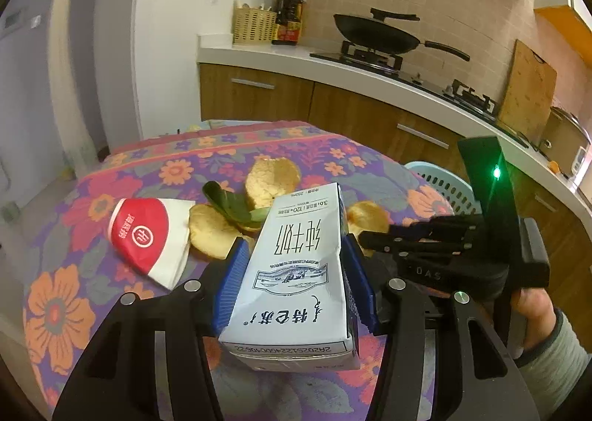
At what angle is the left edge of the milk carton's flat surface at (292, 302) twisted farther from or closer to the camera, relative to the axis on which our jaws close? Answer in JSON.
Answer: {"direction": "farther", "degrees": 15}
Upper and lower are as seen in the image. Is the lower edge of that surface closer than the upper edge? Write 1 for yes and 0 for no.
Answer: 1
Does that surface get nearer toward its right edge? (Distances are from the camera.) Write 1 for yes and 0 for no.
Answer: 1
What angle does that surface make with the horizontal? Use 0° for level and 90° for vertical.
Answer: 29°
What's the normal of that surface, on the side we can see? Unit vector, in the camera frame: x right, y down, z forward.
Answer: [-0.25, -0.87, -0.43]
